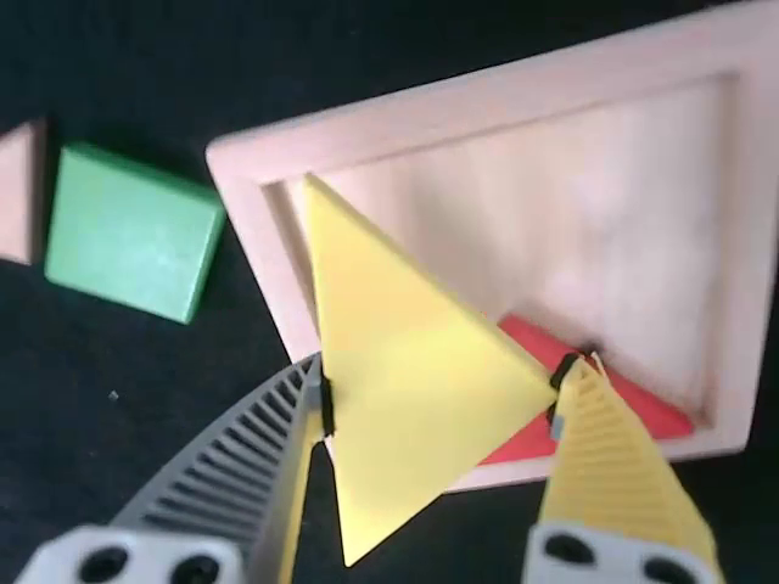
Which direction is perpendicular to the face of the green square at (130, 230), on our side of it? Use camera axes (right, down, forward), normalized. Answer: x=0.04, y=0.46, z=-0.89
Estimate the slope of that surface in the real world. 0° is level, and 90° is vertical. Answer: 2 degrees
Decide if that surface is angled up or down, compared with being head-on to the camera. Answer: down
